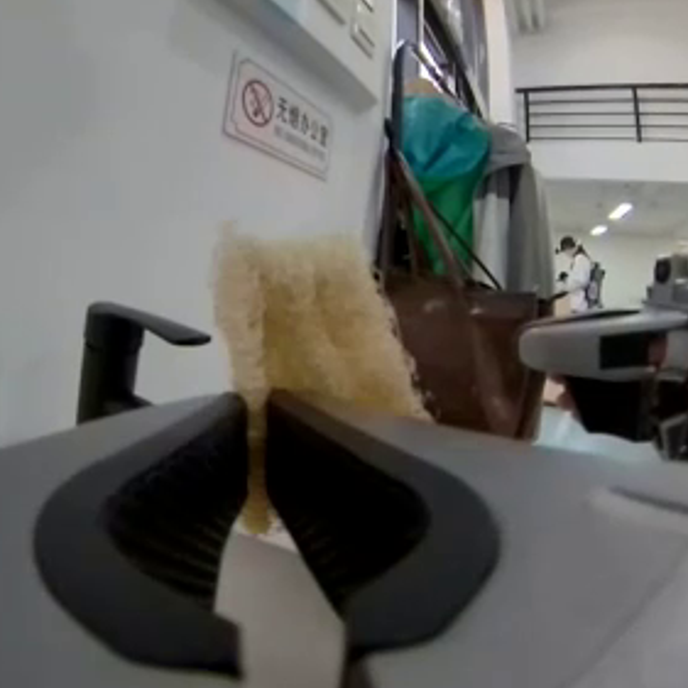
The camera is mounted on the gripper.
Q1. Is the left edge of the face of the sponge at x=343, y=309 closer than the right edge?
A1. yep

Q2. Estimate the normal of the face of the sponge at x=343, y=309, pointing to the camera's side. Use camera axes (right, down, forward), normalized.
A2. [0.52, -0.01, -0.86]

